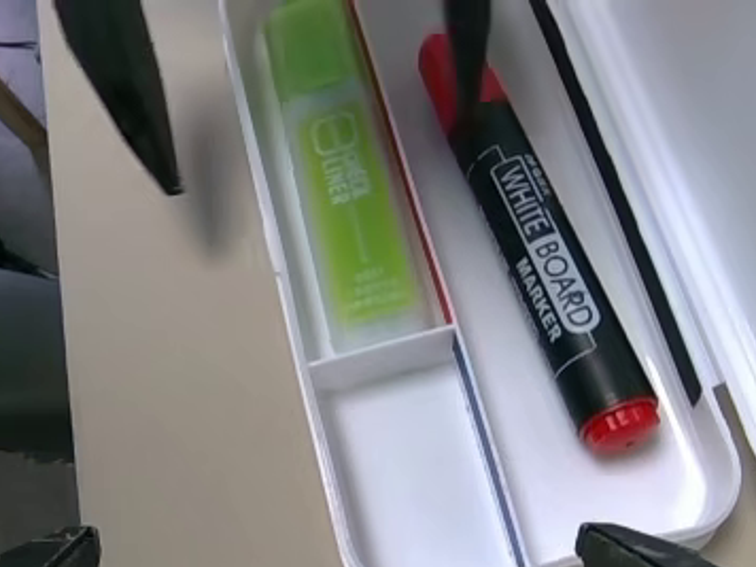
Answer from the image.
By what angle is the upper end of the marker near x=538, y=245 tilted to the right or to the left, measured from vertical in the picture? to the left by 25 degrees
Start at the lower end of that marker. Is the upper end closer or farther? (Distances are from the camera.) farther
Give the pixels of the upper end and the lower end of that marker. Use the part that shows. x=438, y=31 and x=631, y=447
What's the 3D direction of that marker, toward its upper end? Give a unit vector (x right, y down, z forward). (-0.30, -0.78, 0.55)
